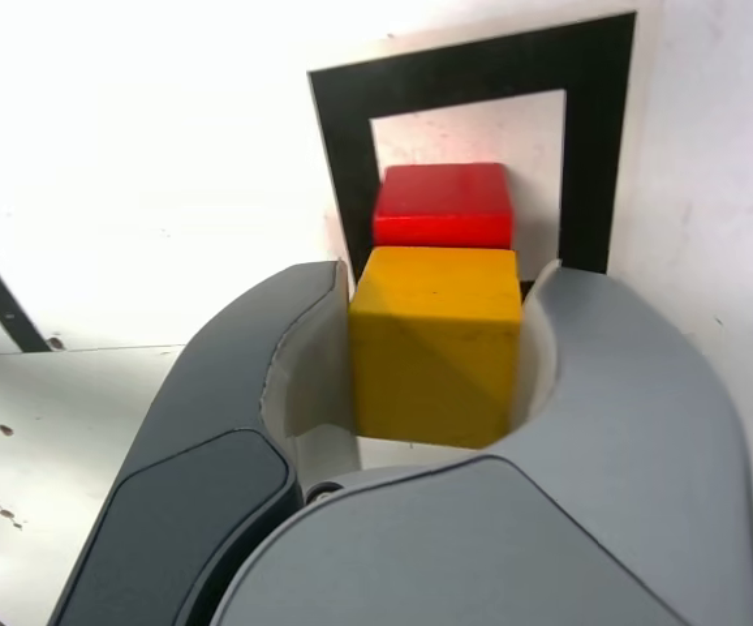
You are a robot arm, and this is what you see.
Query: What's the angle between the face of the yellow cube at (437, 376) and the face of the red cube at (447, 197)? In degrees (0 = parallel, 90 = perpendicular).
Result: 73 deg
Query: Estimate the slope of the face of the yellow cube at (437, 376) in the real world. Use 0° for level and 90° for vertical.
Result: 16 deg
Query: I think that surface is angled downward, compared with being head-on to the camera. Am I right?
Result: yes
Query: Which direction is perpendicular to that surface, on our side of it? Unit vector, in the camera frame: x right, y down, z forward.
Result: x=-0.16, y=0.36, z=-0.92
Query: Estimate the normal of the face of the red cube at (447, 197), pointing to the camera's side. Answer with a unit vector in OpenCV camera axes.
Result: x=-0.06, y=-0.78, z=-0.62
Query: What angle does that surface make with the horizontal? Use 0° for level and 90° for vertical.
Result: 88 deg
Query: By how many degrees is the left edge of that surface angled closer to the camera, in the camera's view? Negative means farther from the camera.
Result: 0
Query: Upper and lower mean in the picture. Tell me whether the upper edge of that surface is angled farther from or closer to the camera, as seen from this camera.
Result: farther from the camera
